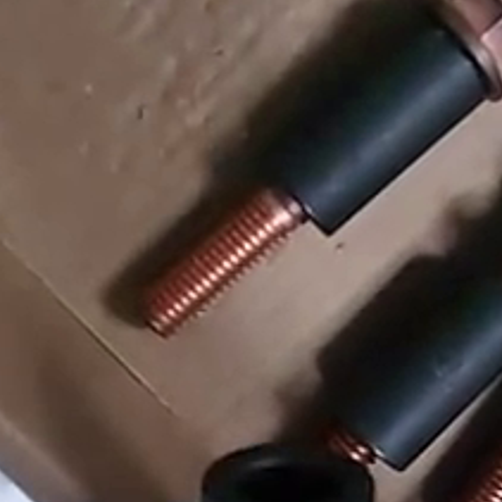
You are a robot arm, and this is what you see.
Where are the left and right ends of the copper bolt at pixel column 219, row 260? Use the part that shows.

column 147, row 324 and column 290, row 195

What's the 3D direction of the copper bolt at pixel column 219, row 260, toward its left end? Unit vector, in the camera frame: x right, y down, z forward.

[-0.74, 0.66, 0.13]

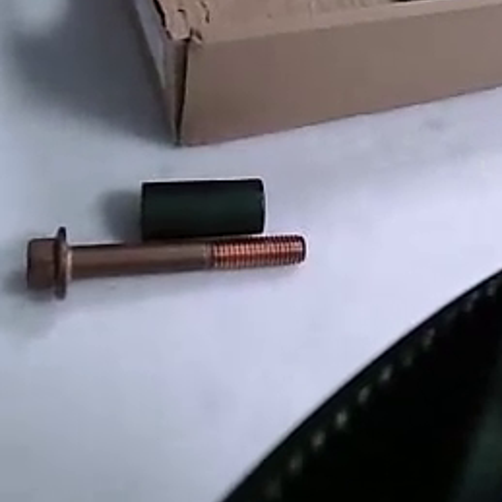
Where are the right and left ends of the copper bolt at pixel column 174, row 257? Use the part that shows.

column 305, row 250 and column 28, row 265

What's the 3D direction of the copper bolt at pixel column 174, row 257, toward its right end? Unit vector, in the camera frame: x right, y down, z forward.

[0.99, -0.03, 0.14]

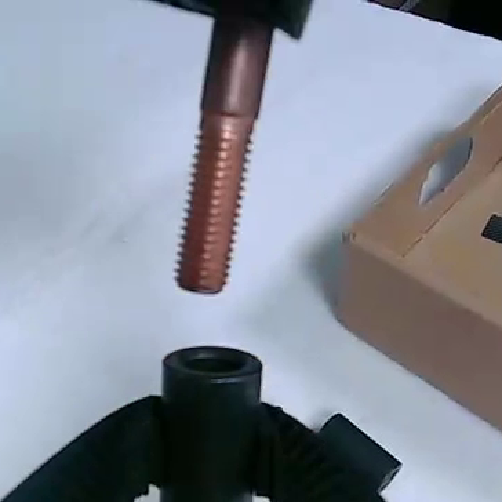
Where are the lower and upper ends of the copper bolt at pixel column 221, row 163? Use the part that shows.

column 199, row 292 and column 245, row 17

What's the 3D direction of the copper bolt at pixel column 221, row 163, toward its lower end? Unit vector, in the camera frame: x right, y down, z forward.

[-0.18, 0.98, 0.10]

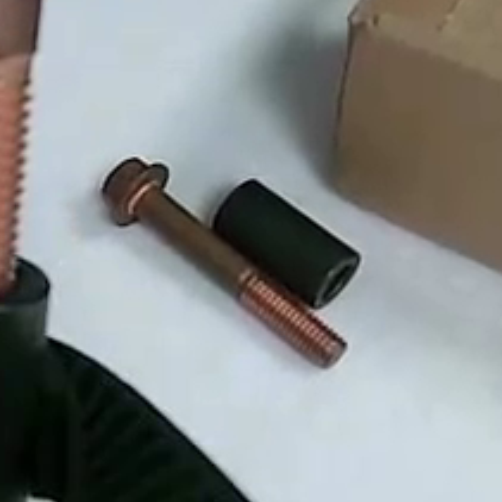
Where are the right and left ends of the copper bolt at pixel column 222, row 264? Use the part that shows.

column 338, row 361 and column 112, row 172

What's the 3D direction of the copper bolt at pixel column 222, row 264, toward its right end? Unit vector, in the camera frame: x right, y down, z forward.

[0.74, 0.62, -0.27]

